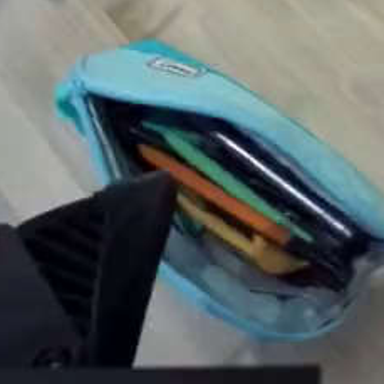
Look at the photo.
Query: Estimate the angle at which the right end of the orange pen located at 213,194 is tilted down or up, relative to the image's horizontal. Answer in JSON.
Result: {"direction": "down", "degrees": 33}
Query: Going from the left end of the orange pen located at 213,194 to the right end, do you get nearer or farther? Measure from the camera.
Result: nearer
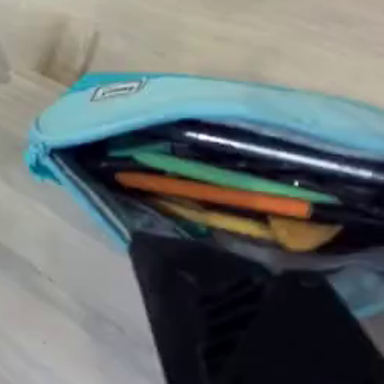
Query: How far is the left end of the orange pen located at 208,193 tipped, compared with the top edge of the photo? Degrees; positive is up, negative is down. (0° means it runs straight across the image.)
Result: 10
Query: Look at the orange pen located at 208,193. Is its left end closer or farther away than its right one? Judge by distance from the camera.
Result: farther away
